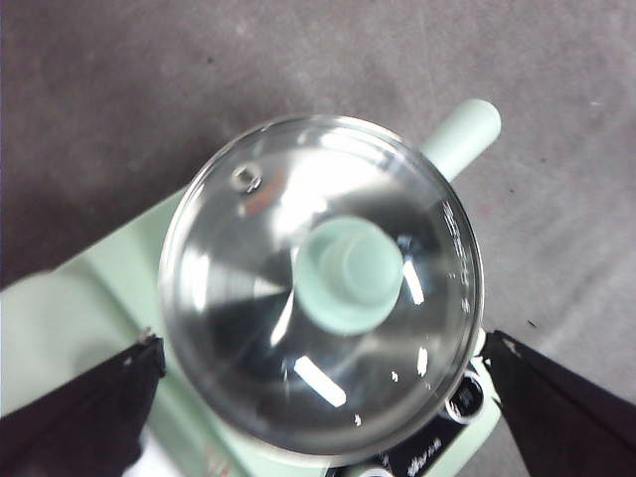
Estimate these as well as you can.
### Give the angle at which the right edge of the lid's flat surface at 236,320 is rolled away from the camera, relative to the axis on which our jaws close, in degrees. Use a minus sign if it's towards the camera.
17

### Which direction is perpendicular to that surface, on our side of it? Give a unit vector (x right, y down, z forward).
[0.28, -0.08, -0.96]

